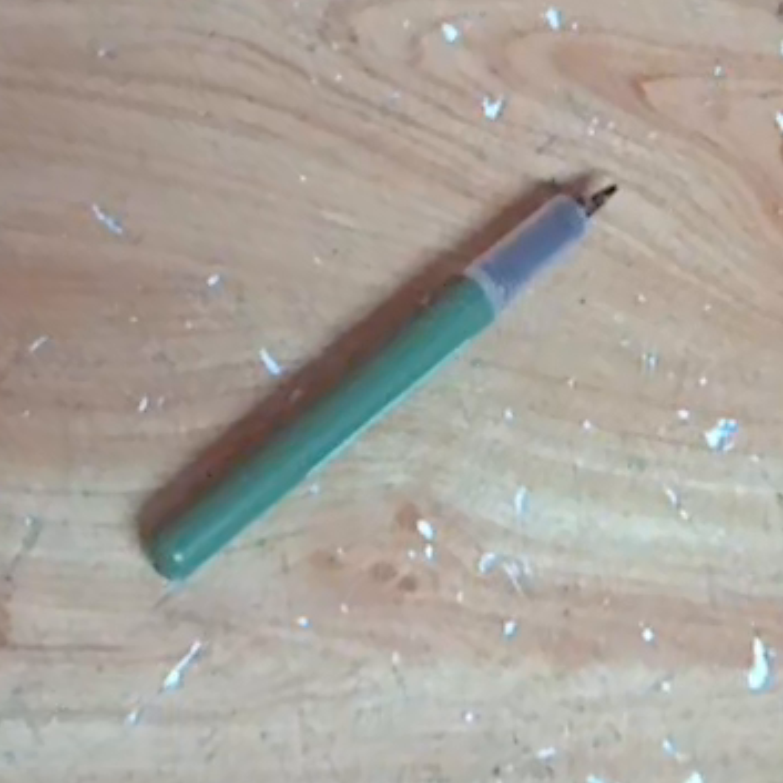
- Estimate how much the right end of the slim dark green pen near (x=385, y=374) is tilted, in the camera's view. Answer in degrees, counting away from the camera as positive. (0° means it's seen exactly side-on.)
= 26
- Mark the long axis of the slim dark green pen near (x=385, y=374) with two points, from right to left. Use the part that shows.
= (x=606, y=183) and (x=156, y=571)
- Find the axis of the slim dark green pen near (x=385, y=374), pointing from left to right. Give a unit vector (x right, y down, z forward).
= [0.71, -0.57, 0.41]
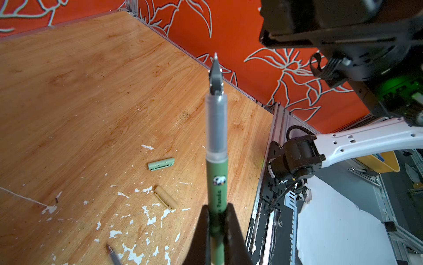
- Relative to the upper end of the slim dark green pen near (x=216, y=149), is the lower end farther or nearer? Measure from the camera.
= Farther
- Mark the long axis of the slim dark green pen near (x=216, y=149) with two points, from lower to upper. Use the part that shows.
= (x=218, y=264) and (x=216, y=53)
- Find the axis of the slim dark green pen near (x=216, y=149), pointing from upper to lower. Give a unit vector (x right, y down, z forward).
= [0.02, 0.97, 0.26]
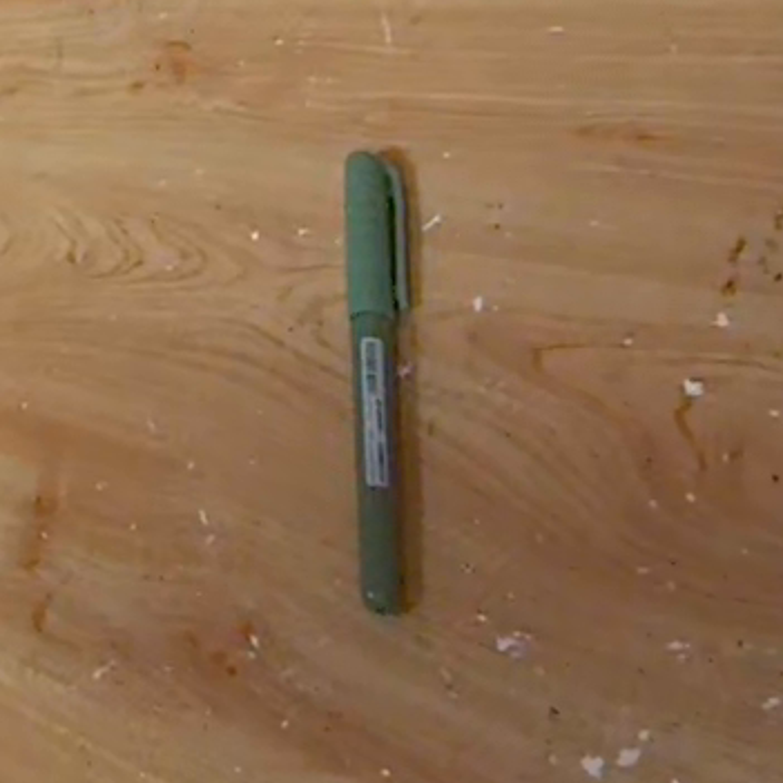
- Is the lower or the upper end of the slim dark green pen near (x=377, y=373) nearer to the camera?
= The lower end
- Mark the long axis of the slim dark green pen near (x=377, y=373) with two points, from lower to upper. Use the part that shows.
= (x=379, y=613) and (x=375, y=150)
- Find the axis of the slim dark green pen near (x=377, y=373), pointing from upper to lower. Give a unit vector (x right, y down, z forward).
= [-0.04, 0.87, -0.48]
